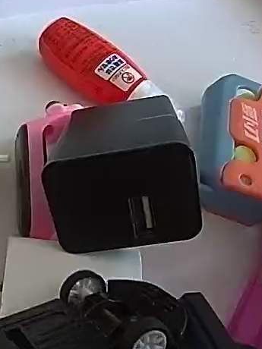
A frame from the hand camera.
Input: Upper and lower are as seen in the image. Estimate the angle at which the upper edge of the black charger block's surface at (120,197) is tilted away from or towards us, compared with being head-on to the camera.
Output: 30 degrees towards us.
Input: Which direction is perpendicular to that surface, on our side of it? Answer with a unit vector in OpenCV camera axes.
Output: (0.02, 0.46, -0.89)
